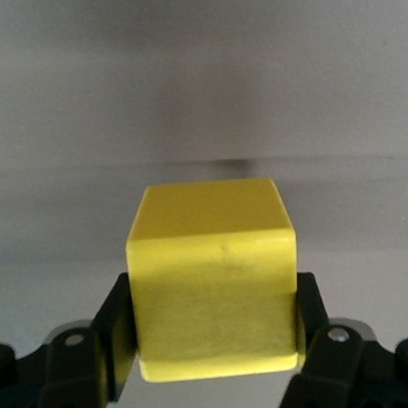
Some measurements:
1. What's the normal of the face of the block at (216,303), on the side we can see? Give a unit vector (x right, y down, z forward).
(-0.02, 0.35, -0.94)
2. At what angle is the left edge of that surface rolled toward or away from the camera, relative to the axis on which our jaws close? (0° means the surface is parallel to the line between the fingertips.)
Toward by 4°
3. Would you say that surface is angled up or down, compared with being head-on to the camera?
Down
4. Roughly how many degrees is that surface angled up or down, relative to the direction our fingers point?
Down by 5°
